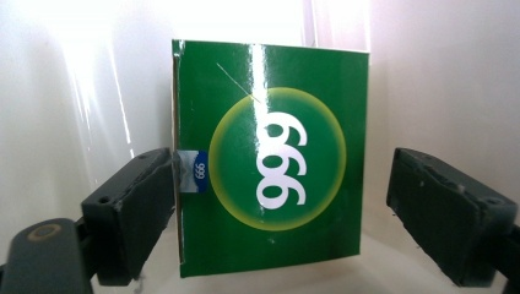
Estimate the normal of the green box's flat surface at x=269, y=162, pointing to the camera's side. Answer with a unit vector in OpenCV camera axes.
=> x=0.21, y=0.07, z=-0.98
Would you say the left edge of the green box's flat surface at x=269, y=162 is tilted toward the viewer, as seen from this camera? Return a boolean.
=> True
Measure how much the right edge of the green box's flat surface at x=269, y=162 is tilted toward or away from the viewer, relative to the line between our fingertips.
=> Away from the viewer by 11 degrees.
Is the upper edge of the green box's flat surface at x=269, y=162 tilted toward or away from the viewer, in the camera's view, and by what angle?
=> Toward the viewer by 7 degrees.
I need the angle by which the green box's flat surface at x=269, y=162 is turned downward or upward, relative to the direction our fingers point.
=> Upward by 13 degrees.
